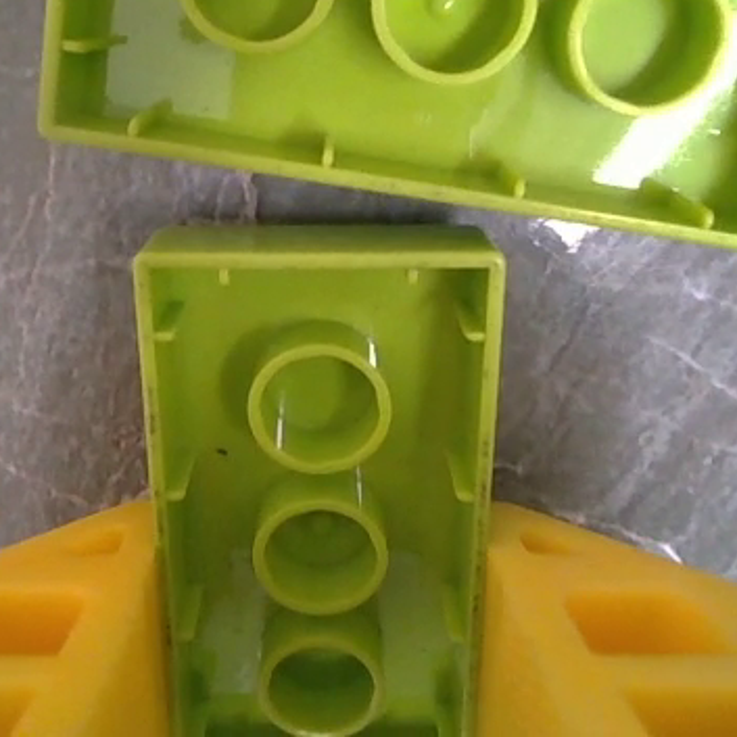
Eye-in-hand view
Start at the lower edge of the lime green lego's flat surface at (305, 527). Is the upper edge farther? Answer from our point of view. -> no
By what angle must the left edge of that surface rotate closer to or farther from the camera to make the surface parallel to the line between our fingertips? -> turn it farther from the camera by 1 degree
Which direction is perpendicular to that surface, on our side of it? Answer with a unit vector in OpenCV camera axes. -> [0.06, 0.39, -0.92]
